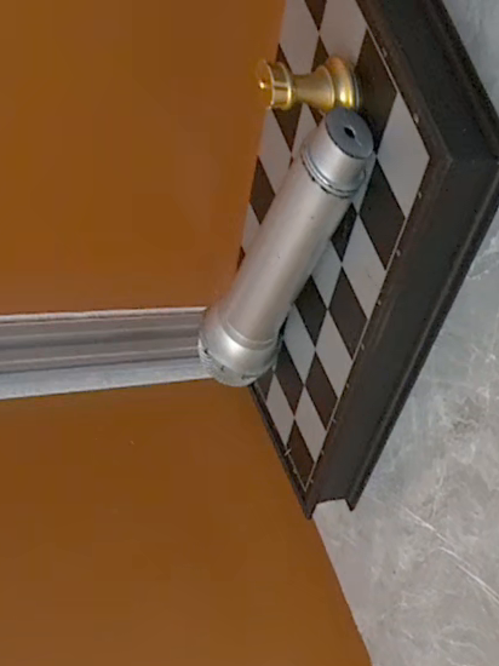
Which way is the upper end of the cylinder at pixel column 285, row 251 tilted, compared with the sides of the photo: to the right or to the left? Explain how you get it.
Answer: Ends: upper column 357, row 113; lower column 218, row 380
Result: Right.
